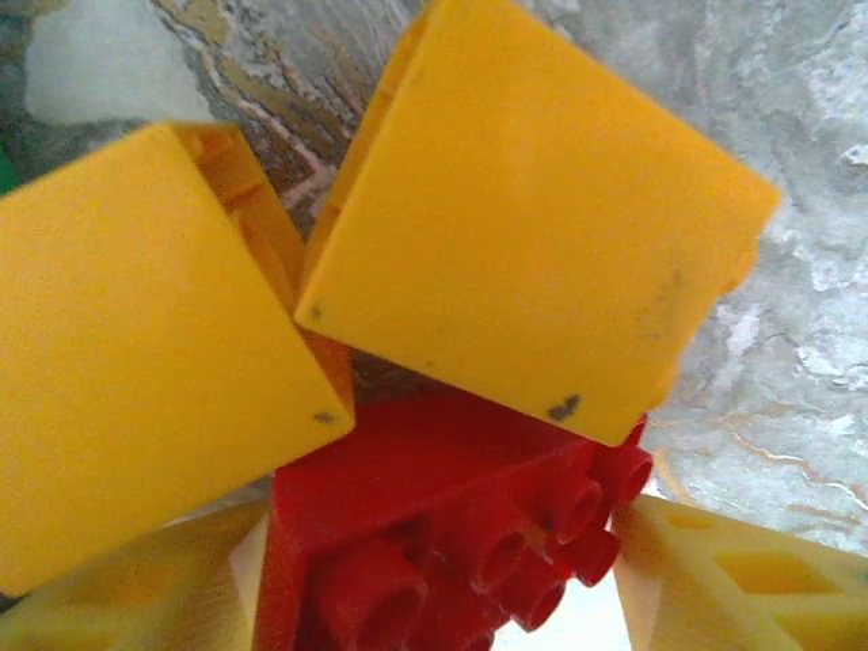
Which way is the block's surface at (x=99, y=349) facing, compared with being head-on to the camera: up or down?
down

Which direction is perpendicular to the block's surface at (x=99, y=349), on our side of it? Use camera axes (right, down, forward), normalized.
(0.13, 0.34, -0.93)

